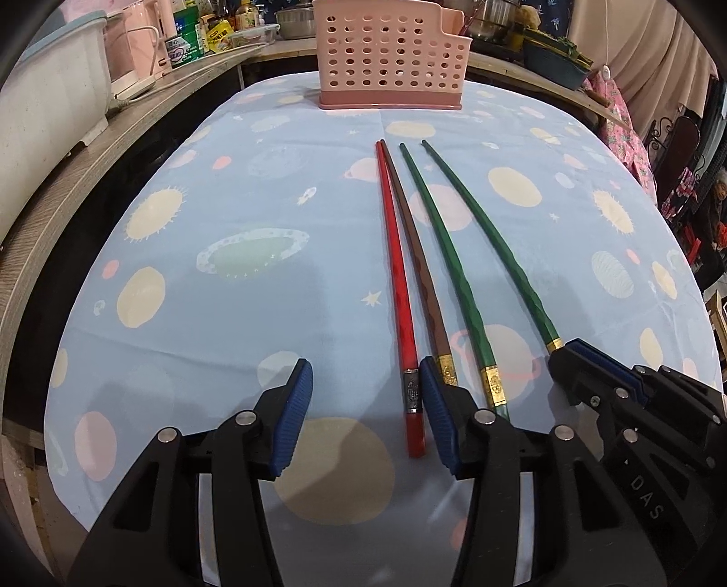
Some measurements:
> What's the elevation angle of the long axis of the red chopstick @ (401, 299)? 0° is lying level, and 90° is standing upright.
0 degrees
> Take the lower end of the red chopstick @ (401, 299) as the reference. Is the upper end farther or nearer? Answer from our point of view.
Farther
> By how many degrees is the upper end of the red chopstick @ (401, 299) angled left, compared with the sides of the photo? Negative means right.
7
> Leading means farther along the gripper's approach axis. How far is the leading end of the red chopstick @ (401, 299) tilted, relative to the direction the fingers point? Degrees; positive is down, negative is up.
-44
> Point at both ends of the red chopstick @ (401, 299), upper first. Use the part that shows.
(377, 141) and (416, 458)
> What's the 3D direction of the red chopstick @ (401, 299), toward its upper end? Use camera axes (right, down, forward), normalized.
x=-0.04, y=-0.86, z=0.51
